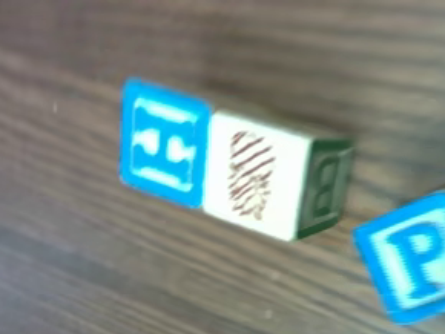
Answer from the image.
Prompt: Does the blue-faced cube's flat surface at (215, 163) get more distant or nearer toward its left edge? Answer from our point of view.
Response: more distant

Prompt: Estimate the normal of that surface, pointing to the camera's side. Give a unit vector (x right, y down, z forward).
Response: (-0.61, 0.09, -0.79)

